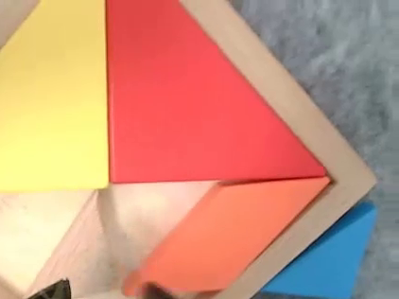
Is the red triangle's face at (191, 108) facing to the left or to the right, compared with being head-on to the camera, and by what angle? 14° right
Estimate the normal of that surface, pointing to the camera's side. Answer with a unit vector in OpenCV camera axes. x=0.27, y=0.11, z=-0.96
